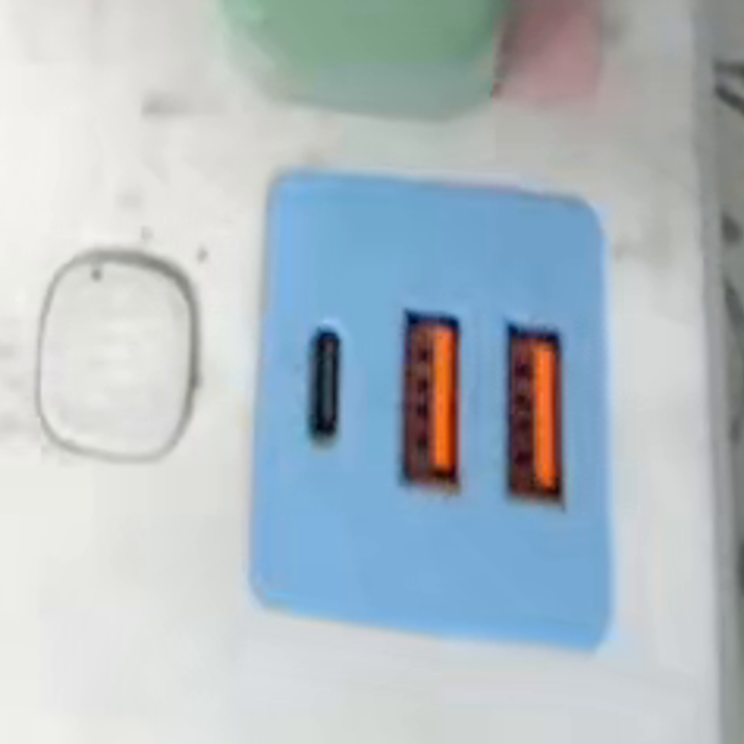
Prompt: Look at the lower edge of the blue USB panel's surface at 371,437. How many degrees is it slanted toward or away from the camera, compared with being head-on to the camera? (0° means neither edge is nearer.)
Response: Away by 3°

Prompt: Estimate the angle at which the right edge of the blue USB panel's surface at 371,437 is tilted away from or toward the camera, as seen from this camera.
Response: Away by 2°

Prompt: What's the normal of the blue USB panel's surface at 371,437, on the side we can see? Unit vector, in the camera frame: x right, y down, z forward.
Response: x=0.03, y=0.03, z=-1.00

